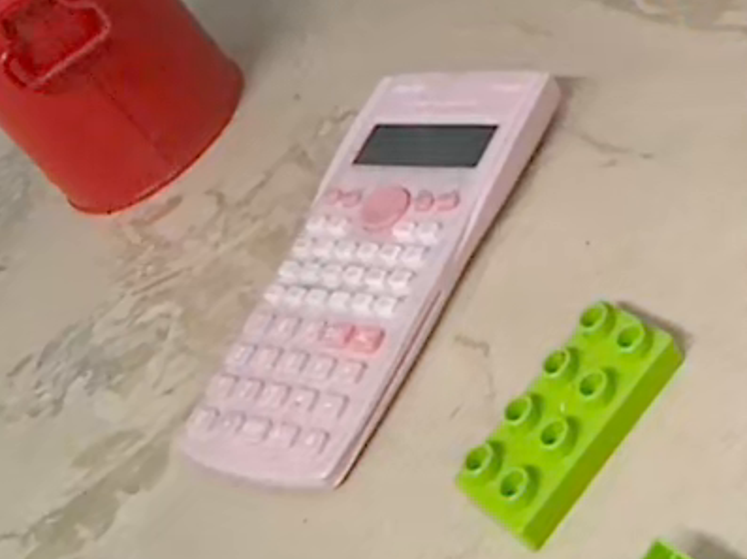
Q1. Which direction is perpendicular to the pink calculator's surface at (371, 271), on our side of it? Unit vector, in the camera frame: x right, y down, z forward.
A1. [-0.54, -0.59, -0.60]

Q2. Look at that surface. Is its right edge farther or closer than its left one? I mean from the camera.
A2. Closer

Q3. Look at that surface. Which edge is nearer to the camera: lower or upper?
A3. Lower

